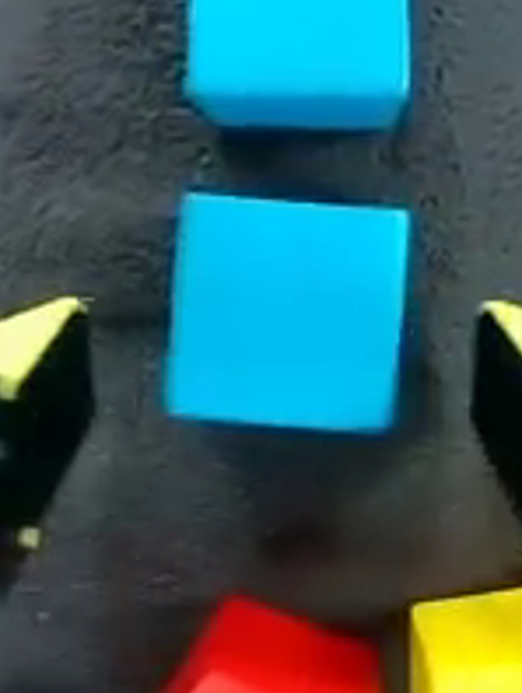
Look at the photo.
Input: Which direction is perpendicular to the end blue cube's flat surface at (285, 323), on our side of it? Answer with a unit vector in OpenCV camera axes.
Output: (-0.07, 0.11, -0.99)
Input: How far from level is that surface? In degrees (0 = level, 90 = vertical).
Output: 1°
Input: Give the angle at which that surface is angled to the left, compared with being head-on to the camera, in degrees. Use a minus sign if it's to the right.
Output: 2
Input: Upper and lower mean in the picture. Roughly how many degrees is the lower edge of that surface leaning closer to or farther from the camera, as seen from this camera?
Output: 5° farther
